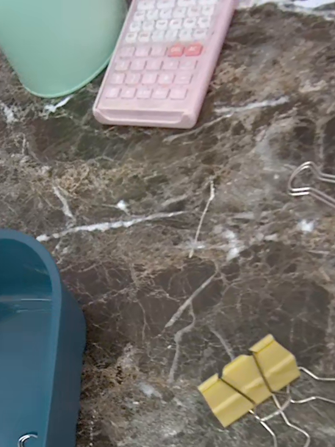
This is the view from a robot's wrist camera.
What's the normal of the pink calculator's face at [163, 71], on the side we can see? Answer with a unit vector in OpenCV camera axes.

(-0.24, -0.47, -0.85)

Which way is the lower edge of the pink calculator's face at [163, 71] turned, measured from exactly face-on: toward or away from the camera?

toward

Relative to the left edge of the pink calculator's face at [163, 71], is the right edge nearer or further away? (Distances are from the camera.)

nearer

